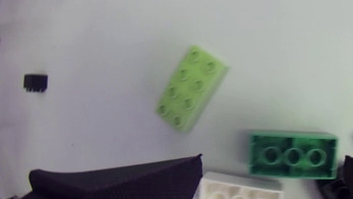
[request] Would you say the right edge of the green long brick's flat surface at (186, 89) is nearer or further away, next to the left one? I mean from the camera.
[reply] Nearer.
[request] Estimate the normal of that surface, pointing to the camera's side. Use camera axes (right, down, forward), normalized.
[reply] (-0.47, -0.02, -0.88)
